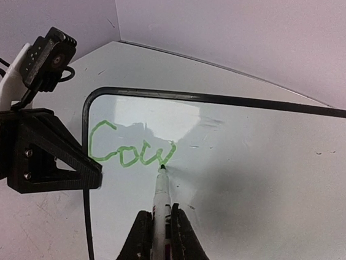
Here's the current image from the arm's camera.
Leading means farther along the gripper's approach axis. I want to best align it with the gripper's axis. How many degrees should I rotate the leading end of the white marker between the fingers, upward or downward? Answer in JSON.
{"turn": "up", "degrees": 17}

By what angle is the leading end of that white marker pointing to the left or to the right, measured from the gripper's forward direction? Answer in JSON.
{"direction": "right", "degrees": 1}

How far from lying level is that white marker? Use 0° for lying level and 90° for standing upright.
31 degrees

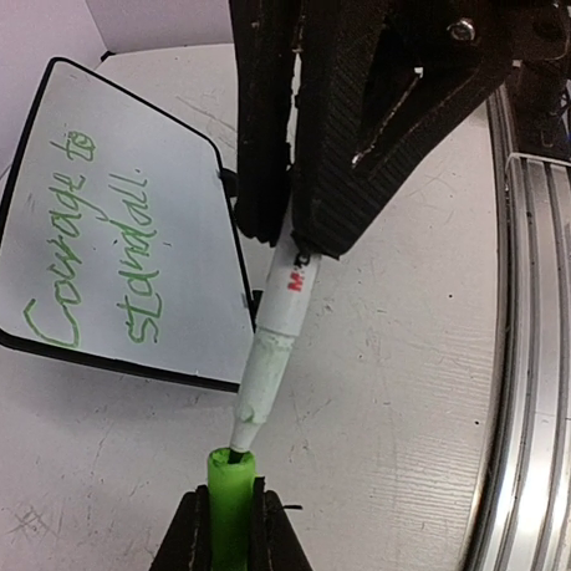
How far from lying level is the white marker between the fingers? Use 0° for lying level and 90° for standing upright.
35 degrees

